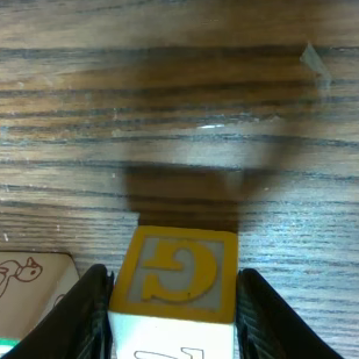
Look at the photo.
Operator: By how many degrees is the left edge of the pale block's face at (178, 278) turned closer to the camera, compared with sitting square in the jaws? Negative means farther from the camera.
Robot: 0
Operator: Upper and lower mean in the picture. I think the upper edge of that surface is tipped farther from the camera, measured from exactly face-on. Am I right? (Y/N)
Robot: Y
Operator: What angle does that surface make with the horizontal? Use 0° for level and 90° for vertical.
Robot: 90°
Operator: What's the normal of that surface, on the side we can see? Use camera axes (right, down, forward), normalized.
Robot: [-0.01, -0.82, -0.57]
